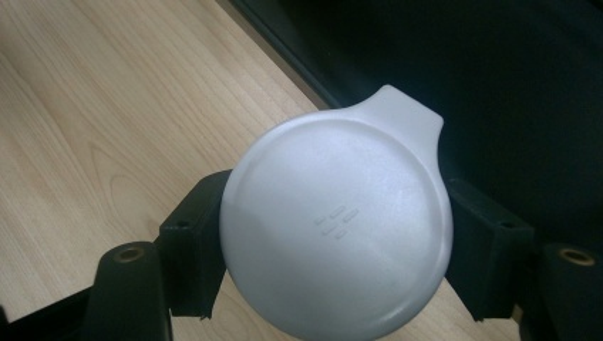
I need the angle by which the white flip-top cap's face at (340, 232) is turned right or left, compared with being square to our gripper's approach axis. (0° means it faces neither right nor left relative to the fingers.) left by 3 degrees
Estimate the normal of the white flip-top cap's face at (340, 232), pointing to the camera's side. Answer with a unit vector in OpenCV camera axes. x=-0.03, y=-0.24, z=-0.97
